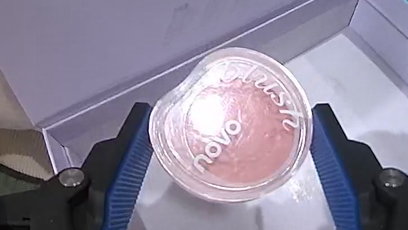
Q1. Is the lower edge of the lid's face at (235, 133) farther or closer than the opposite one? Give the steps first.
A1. Normal (right, down, forward): [0.01, -0.24, -0.97]
Result: Closer.

